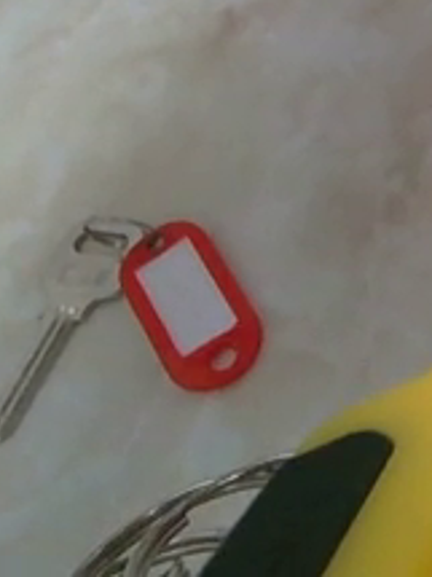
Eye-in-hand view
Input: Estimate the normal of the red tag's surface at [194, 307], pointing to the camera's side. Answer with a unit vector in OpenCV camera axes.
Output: (-0.39, -0.42, -0.82)
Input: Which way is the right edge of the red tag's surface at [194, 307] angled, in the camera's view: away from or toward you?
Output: toward
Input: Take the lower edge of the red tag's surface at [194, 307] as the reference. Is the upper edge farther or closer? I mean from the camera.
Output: farther
